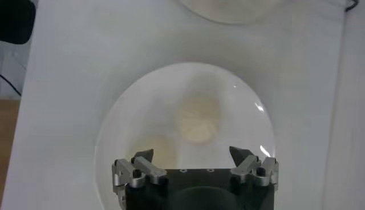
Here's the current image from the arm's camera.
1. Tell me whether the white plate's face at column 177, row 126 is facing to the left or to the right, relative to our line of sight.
to the right
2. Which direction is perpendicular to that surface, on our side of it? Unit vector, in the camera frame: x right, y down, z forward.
(0.27, 0.03, -0.96)
